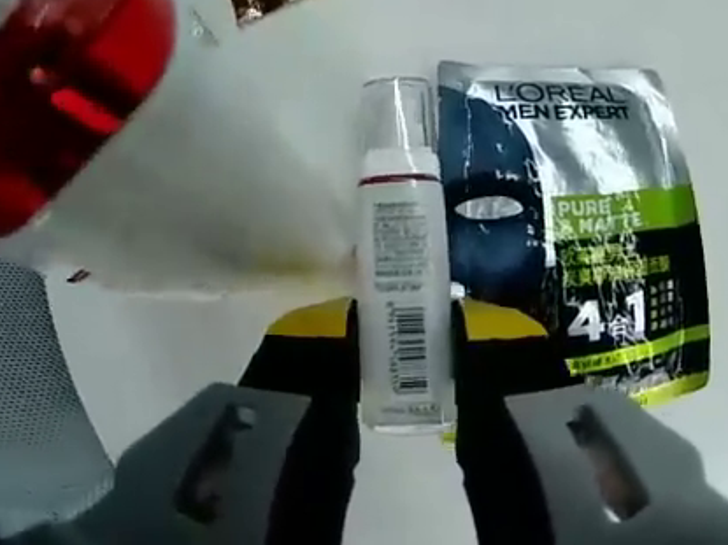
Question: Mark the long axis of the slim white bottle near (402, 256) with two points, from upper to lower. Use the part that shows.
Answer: (400, 77) and (407, 431)

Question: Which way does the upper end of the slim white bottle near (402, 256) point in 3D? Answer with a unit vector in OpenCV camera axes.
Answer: x=0.01, y=-0.99, z=0.10

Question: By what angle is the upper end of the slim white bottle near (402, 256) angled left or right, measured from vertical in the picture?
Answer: 1° left

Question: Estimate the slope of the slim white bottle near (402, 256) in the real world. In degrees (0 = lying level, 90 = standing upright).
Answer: 2°

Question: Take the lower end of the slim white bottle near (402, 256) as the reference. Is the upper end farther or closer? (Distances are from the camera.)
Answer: Farther

